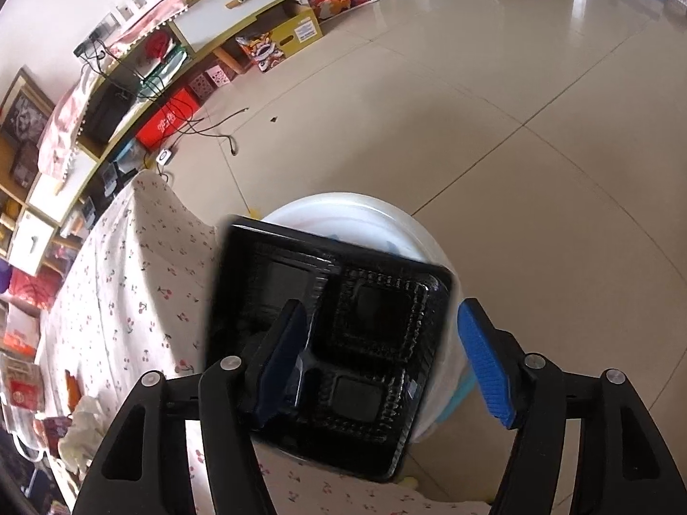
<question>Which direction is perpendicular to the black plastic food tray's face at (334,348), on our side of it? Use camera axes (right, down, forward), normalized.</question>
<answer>(-0.08, 0.01, -1.00)</answer>
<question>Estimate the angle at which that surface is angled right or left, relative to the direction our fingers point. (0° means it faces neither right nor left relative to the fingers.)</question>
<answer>3° right.</answer>
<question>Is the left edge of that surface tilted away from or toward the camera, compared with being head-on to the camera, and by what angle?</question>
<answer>7° away from the camera.</answer>
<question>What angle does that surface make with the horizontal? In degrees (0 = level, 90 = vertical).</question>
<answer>25°.</answer>
